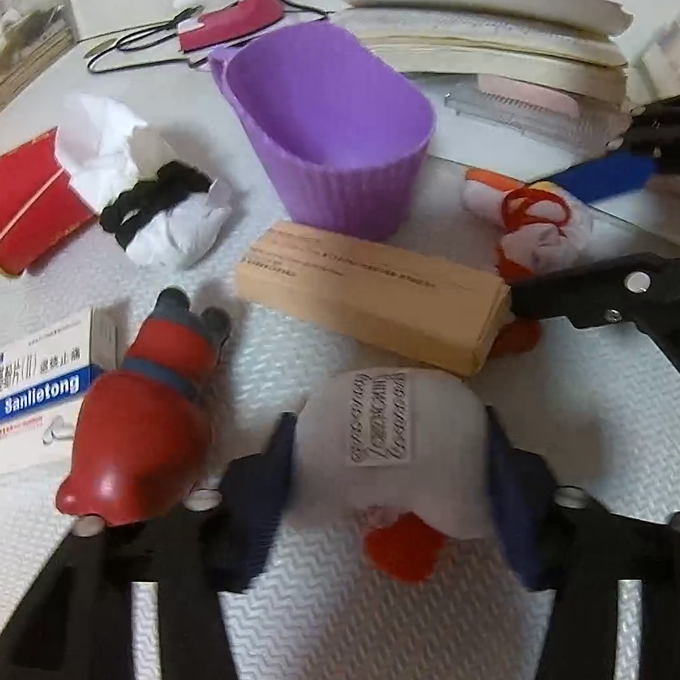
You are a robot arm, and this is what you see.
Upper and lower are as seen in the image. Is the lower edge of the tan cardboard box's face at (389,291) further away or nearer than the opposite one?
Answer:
Nearer
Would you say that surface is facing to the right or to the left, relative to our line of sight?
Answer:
To the left
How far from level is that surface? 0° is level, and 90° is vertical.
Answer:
9 degrees
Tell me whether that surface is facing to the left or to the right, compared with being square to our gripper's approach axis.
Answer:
To the left
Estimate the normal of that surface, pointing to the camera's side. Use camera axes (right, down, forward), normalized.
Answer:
x=-0.26, y=-0.41, z=-0.88
